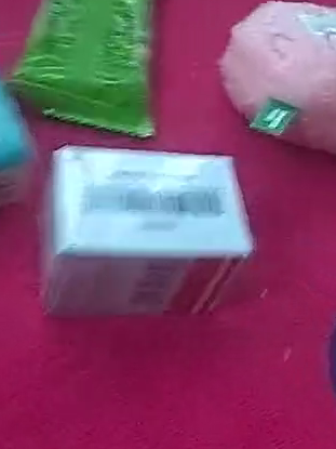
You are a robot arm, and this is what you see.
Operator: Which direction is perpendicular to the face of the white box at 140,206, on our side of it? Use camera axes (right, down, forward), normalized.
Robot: [0.25, -0.57, -0.78]
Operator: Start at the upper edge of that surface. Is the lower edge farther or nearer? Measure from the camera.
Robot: nearer
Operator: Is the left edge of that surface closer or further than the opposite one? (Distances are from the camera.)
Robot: closer
